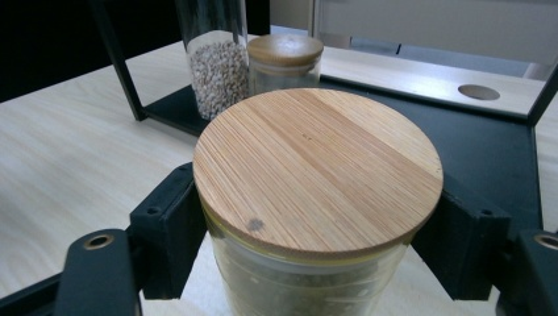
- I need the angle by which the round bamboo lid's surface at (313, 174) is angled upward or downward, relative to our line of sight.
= 45 degrees upward
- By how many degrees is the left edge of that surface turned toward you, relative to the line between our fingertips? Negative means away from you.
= 0
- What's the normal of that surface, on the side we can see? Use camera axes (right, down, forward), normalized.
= (0.01, -0.74, -0.67)
